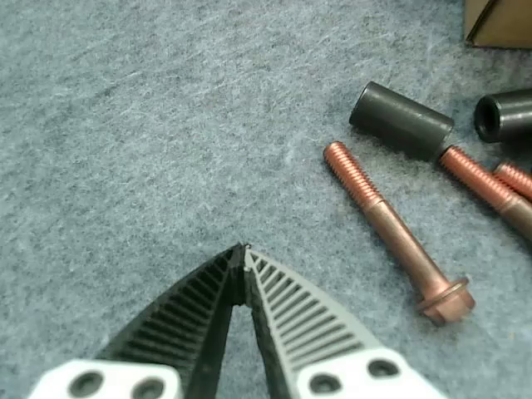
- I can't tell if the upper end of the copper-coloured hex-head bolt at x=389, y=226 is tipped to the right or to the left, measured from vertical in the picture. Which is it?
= Left
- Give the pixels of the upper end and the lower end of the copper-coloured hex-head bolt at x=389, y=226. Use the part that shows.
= x=328, y=144 and x=458, y=319
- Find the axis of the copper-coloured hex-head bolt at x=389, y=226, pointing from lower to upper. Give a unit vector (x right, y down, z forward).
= [-0.50, -0.80, 0.34]
